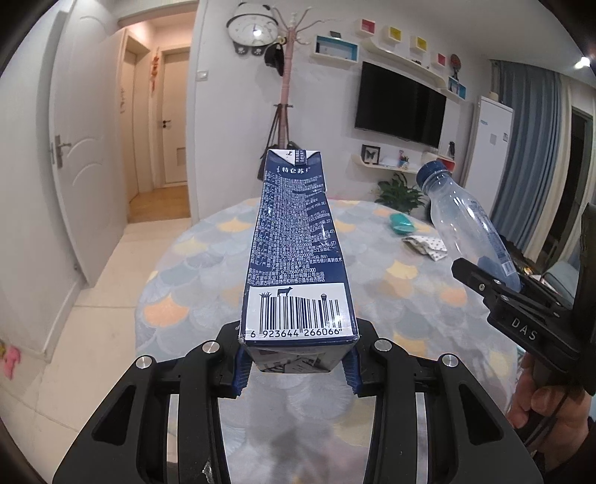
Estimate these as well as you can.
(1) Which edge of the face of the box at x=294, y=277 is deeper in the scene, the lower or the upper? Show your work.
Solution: Normal (right, down, forward): (-0.07, -0.70, -0.71)
Result: The upper edge.
